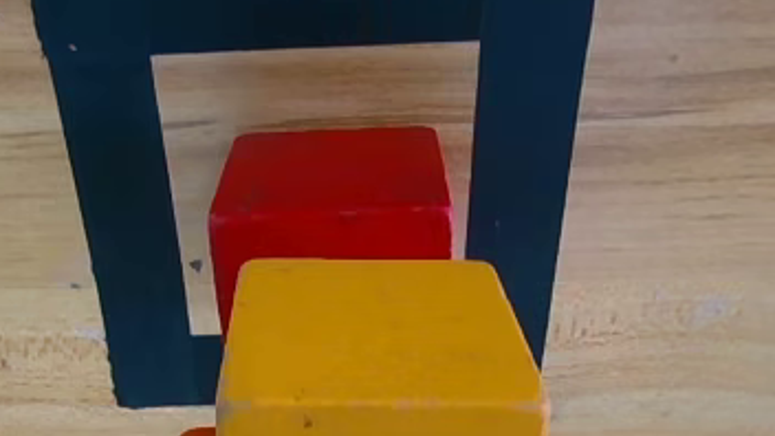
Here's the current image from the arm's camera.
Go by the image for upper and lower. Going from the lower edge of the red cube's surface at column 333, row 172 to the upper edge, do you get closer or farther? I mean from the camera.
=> farther
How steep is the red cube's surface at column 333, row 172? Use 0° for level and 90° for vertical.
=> 90°
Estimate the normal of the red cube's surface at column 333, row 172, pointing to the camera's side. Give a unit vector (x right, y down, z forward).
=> (-0.02, -0.91, -0.41)
